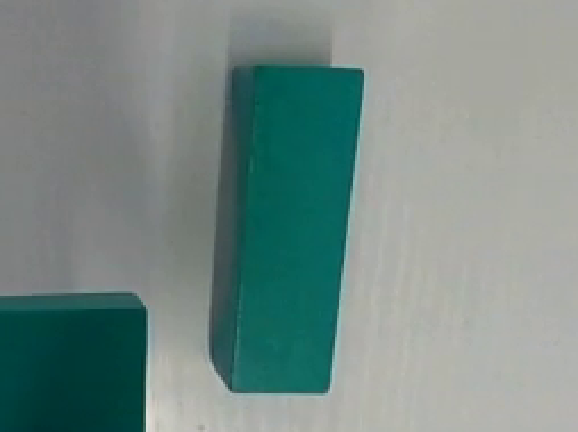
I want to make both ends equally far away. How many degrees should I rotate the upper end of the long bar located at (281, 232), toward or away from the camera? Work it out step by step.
Ends: upper (295, 60); lower (268, 394)
Axis, lower to upper (right, down, forward): (0.06, -0.99, -0.09)
Result: Turn it 6 degrees away from the camera
